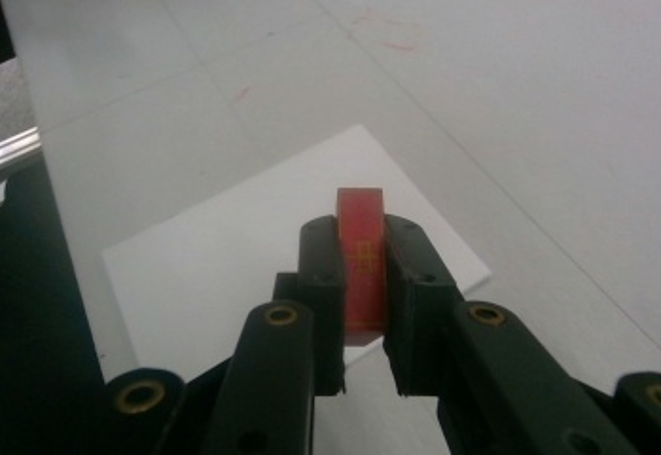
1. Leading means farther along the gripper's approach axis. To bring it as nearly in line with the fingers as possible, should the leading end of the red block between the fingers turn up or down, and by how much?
turn it down by 44°
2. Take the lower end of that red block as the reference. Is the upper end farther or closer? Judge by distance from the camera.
farther
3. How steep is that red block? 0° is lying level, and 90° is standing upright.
1°
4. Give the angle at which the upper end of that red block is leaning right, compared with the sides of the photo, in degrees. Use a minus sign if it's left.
-3
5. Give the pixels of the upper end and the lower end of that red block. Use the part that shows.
(360, 187) and (368, 345)
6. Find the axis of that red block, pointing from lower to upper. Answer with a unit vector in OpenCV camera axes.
x=-0.01, y=-0.88, z=0.47
